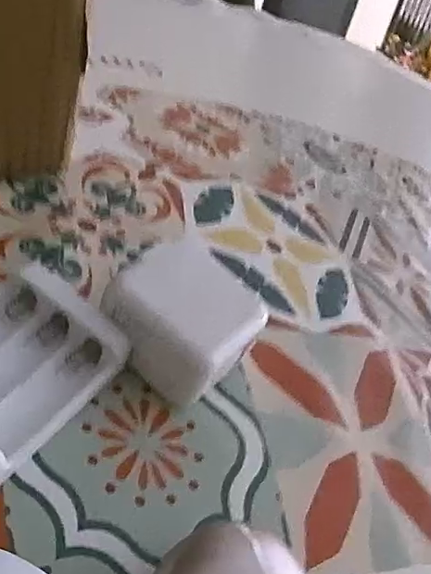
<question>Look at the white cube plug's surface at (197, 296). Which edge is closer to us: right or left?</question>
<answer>the left edge</answer>
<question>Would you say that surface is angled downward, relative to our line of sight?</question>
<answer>no</answer>
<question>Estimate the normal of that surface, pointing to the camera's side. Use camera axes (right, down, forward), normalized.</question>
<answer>x=0.36, y=-0.65, z=-0.67</answer>
